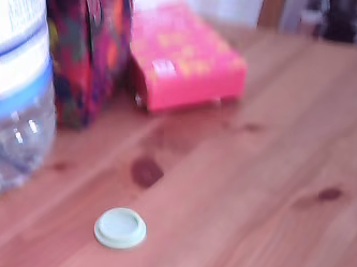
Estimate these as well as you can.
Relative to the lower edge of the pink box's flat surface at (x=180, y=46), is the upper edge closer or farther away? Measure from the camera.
farther away
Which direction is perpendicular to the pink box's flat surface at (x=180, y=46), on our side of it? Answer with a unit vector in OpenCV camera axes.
(0.07, -0.84, -0.54)
